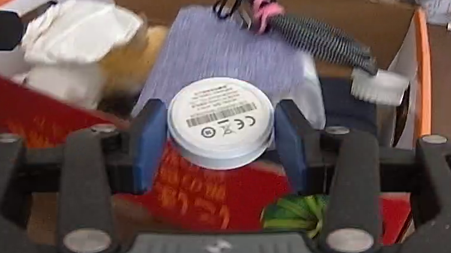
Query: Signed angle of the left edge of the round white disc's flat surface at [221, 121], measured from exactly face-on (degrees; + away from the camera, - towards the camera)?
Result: 6
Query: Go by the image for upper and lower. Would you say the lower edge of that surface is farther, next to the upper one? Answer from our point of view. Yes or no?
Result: No
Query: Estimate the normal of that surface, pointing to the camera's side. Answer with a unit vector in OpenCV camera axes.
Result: (-0.07, -0.68, -0.73)
